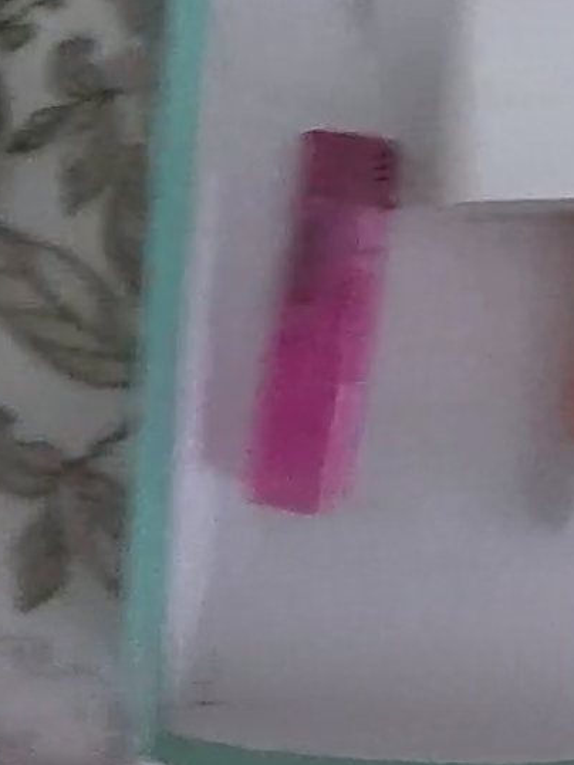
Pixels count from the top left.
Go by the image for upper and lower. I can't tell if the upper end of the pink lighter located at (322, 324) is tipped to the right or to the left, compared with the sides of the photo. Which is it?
Right
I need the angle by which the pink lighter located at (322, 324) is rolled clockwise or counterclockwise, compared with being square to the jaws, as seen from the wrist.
11 deg CW
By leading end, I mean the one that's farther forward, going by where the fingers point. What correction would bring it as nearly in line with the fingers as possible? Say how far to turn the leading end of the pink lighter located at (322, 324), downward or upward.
Turn it 52 deg down
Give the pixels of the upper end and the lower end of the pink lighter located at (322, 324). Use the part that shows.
(350, 132) and (291, 513)
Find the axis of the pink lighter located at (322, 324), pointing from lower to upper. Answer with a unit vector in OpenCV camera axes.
x=0.15, y=-0.98, z=-0.12
